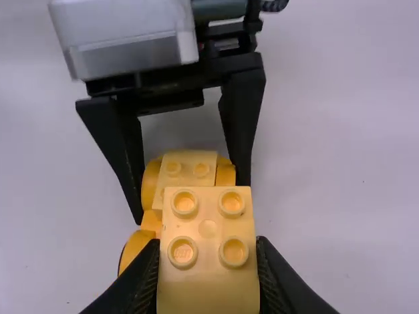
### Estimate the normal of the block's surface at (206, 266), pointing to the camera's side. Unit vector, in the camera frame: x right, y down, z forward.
[0.02, -0.40, -0.92]

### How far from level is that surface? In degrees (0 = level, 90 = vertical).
9°

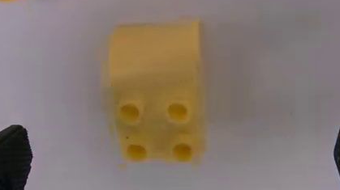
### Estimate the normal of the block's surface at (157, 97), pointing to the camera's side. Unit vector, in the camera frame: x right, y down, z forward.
[-0.01, 0.44, -0.90]

